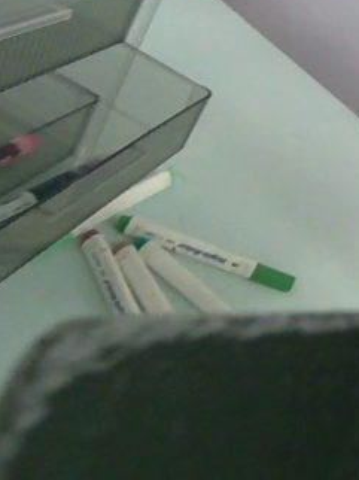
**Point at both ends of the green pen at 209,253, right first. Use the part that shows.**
293,286 and 116,218

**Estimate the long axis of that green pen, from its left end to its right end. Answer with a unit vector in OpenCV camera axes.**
[0.90, 0.43, 0.00]

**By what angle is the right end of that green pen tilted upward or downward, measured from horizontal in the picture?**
21 deg downward

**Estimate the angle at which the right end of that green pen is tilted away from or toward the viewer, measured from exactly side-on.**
2 deg away from the viewer

